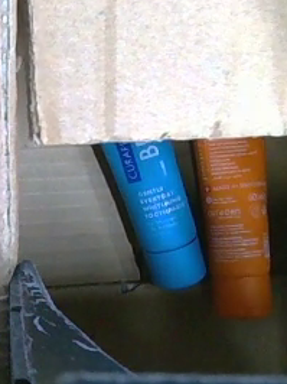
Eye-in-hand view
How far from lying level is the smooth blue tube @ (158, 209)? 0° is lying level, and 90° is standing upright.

1°.

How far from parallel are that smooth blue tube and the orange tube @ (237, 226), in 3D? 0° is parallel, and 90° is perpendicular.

16°.

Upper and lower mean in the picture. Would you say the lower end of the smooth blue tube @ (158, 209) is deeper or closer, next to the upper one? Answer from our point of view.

Deeper.

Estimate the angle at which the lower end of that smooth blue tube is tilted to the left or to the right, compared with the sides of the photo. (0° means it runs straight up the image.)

19° right.

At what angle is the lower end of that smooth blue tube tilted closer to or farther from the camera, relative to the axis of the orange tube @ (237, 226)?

7° farther.

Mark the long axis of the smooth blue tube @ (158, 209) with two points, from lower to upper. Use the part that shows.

(185, 287) and (132, 134)

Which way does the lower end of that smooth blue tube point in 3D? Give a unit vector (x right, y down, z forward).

(0.32, 0.92, 0.22)

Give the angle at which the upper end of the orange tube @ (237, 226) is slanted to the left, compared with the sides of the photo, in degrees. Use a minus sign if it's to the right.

3

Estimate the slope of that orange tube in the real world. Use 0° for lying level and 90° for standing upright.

0°.

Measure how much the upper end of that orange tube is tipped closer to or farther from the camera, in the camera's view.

10° closer.

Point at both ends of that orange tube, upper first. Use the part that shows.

(232, 137) and (241, 316)

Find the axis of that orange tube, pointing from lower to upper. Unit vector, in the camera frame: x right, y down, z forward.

(-0.06, -0.99, -0.10)

